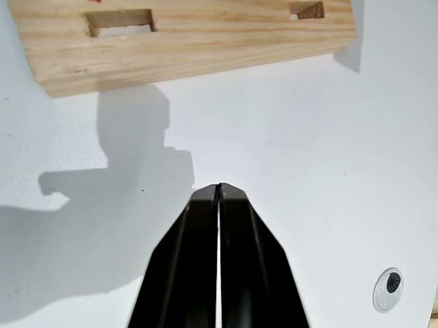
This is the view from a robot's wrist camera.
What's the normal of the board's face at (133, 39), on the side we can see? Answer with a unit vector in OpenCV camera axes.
[0.37, 0.04, -0.93]
